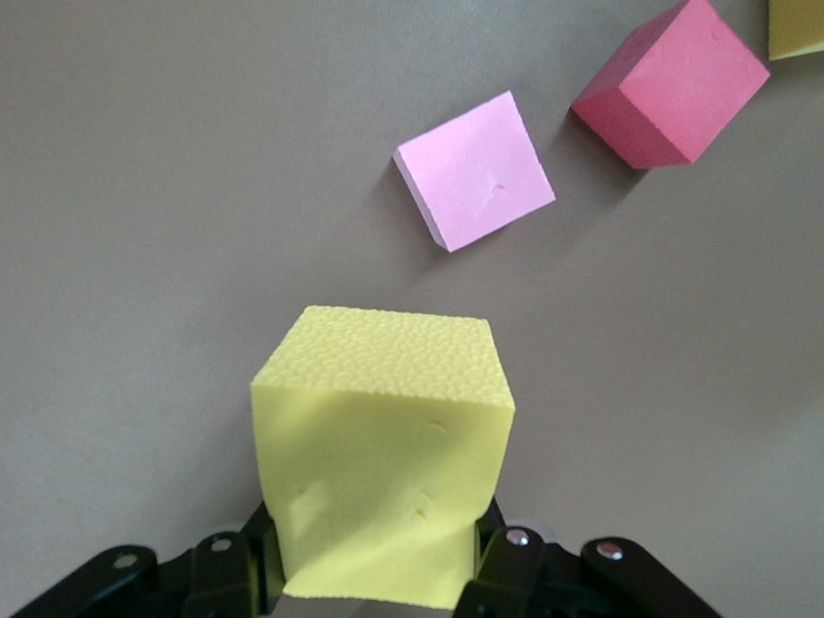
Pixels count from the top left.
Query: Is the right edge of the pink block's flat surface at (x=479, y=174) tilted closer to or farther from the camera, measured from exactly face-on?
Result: Farther.
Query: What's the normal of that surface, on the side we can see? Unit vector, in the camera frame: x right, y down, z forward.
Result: (0.10, 0.23, -0.97)
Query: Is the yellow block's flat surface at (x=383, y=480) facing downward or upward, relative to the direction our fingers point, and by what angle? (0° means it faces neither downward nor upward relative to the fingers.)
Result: 10 deg down.
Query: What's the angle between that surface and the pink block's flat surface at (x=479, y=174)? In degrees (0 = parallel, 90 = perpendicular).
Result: 9 deg.
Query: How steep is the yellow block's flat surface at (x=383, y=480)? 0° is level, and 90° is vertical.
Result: 9 deg.
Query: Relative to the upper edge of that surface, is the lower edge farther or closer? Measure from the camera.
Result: Farther.
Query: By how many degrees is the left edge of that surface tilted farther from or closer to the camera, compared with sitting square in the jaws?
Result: 3 deg farther.
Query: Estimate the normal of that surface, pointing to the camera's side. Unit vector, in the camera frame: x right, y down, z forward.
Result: (-0.04, 0.29, -0.96)
